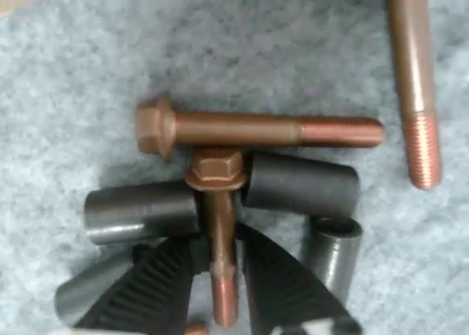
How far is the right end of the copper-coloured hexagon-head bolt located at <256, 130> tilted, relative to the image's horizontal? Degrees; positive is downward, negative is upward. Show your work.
Ends: right <385, 132>; left <135, 128>
Result: 1

